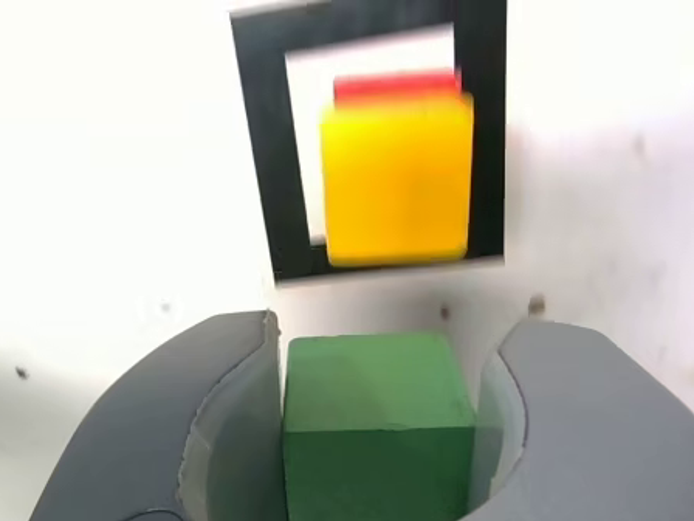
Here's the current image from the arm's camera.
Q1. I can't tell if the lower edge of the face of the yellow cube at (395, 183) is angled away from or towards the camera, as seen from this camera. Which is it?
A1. Away

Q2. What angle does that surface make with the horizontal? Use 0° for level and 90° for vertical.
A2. 6°

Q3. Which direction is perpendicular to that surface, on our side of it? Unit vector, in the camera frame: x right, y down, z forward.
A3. (0.02, 0.40, -0.92)

